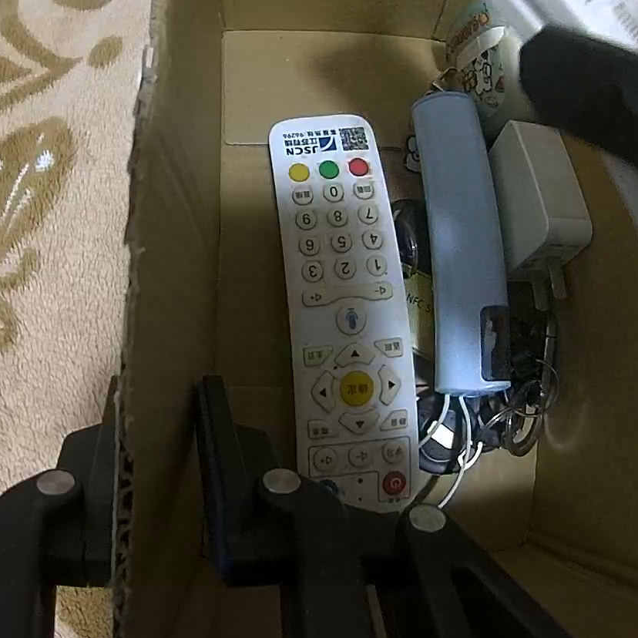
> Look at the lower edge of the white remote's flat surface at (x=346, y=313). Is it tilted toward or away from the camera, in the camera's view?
toward
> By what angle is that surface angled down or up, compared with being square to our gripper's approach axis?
up by 30°
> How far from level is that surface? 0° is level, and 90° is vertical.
5°
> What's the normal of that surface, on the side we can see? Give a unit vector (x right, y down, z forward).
x=0.01, y=-0.14, z=-0.99
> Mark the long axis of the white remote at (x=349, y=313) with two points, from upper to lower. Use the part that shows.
(x=320, y=113) and (x=357, y=513)
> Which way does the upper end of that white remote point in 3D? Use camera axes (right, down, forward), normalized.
x=-0.09, y=-0.99, z=0.14
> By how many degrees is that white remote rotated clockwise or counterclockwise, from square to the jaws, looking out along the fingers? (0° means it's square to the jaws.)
counterclockwise by 2°
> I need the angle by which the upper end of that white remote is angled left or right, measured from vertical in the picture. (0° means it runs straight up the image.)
left by 5°
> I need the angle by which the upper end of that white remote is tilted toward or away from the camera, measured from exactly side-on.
away by 10°
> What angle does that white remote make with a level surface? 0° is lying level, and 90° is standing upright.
4°
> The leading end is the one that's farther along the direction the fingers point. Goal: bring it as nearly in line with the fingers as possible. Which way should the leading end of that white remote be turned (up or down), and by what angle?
turn it down by 60°
